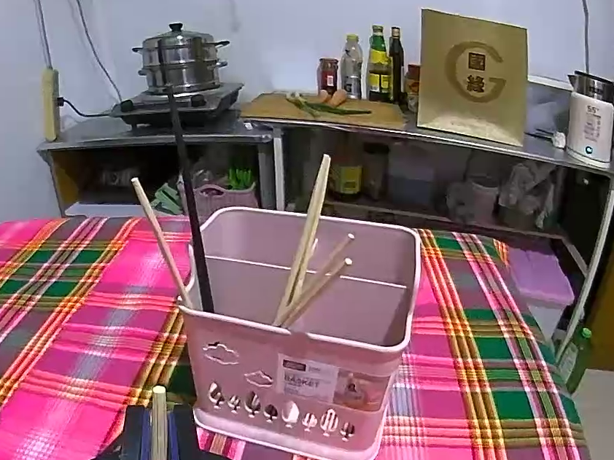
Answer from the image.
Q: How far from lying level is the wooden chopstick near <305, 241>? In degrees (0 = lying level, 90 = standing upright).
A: 71°.
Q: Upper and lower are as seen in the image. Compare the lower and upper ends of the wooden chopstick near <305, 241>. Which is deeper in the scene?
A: Lower.
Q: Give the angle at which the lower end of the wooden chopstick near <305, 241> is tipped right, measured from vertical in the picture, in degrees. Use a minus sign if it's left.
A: -16
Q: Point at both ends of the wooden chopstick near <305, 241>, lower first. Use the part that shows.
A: <279, 326> and <328, 155>
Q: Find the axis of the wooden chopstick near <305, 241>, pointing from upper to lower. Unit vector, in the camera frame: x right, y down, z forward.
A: x=-0.28, y=0.93, z=0.25
